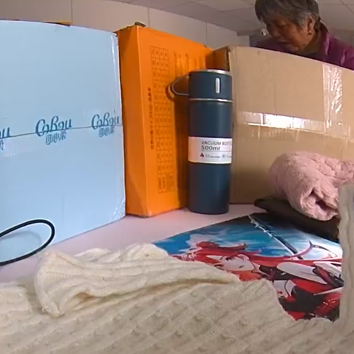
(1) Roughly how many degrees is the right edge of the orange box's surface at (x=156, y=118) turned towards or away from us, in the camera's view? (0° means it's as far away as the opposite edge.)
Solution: away from us by 51°
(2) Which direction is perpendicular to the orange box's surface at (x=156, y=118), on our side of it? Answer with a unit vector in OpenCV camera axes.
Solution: (0.81, 0.04, -0.58)
